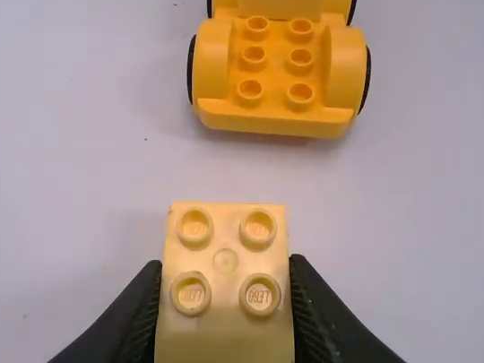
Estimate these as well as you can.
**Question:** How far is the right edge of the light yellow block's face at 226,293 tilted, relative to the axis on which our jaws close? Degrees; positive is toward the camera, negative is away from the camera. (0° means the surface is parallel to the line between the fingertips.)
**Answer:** 0

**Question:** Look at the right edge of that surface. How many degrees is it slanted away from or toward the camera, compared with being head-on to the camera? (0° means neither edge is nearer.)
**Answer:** 0 deg

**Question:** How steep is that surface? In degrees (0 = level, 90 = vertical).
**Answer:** 4 deg

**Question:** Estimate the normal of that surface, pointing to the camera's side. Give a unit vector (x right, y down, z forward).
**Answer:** [0.04, -0.38, -0.92]

